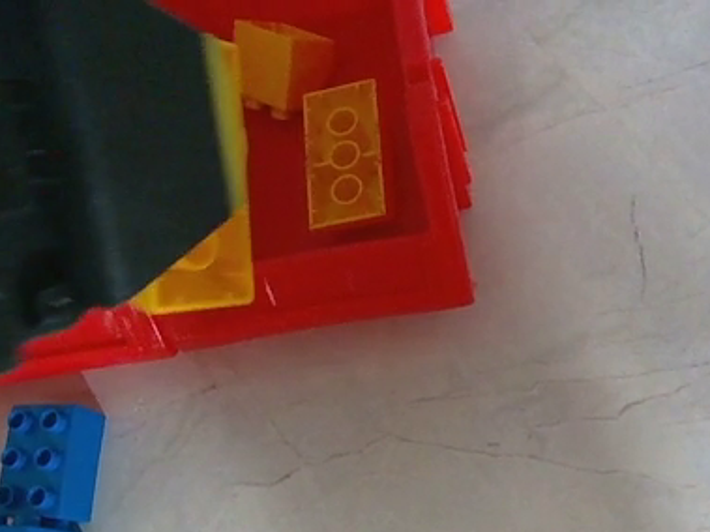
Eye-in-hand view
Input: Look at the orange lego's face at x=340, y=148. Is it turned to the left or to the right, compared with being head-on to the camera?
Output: left
